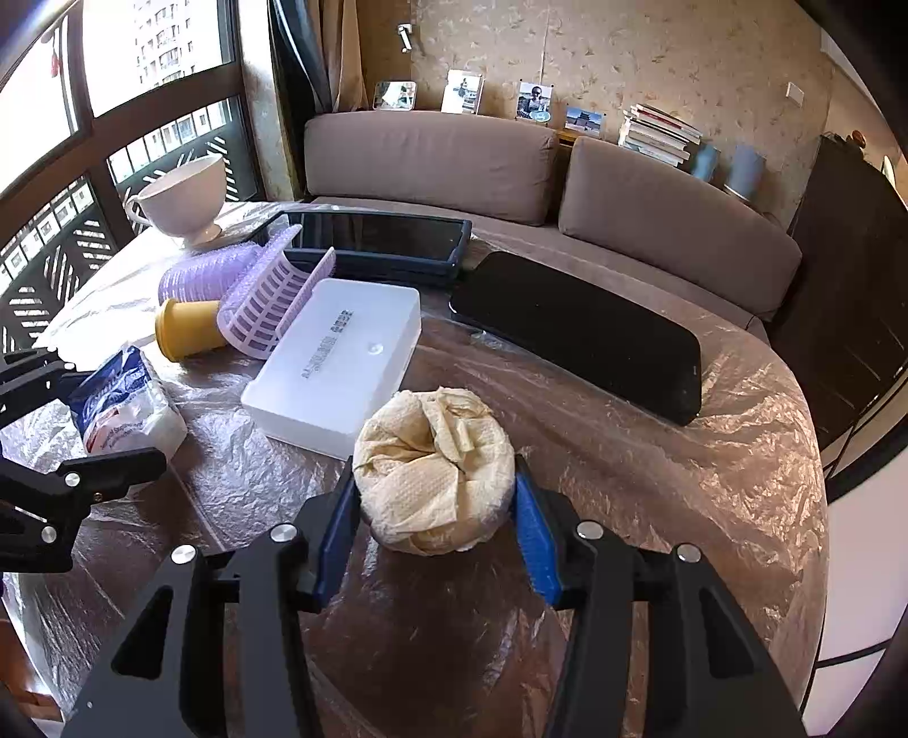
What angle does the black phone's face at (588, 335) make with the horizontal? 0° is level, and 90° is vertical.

1 degree

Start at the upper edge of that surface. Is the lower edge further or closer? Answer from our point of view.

closer

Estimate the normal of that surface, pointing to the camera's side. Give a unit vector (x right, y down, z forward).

[0.04, -0.60, -0.80]

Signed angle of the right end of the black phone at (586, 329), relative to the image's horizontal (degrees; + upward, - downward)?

-25

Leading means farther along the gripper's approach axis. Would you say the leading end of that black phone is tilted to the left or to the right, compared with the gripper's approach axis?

to the left

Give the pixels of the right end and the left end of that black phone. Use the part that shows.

(708, 392) and (458, 275)

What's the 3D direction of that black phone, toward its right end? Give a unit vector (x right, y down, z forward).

[0.87, 0.41, -0.27]

